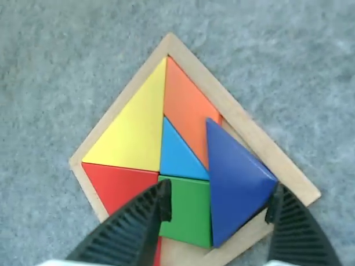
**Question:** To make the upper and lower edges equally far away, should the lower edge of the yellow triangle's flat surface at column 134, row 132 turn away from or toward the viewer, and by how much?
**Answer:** Turn it away from the viewer by 7°.

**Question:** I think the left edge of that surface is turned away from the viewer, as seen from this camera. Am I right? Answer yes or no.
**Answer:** Yes.

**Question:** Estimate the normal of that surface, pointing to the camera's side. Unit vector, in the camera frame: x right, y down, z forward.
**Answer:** (-0.57, -0.09, -0.82)

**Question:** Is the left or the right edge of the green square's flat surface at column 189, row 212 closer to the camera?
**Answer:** Right.

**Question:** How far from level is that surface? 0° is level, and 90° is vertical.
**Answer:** 4°.

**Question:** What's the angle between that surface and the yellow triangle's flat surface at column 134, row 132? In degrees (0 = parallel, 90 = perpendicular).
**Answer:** 6°.

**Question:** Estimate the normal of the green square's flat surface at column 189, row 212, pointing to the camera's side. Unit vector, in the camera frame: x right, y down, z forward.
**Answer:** (-0.52, -0.02, -0.86)

